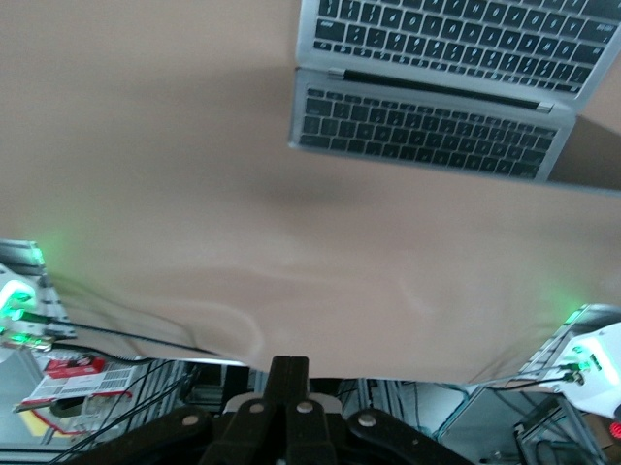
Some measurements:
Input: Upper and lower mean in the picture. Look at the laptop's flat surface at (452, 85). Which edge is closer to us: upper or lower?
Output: The upper edge.
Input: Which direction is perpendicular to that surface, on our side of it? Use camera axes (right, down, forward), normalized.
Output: x=0.01, y=0.63, z=-0.77
